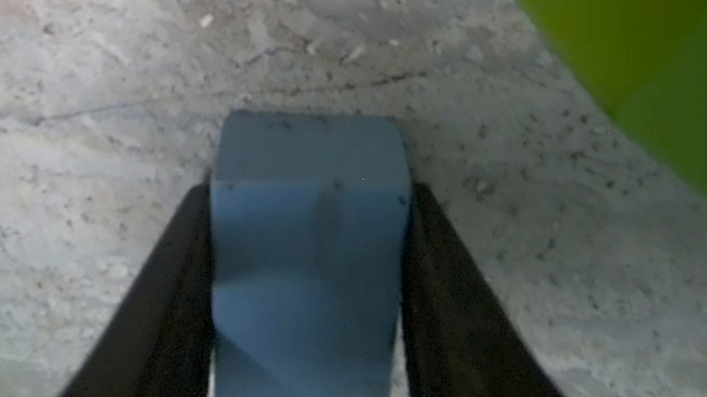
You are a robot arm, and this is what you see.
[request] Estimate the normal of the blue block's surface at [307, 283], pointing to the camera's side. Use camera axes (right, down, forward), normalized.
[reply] [0.09, 0.65, -0.75]
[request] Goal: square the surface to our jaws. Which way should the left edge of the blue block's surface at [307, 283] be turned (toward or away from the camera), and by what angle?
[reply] Turn it 1 degree away from the camera
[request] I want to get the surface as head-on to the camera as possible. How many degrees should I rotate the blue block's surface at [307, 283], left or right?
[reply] Turn it 2 degrees left
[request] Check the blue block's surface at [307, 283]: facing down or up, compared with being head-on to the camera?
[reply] Down
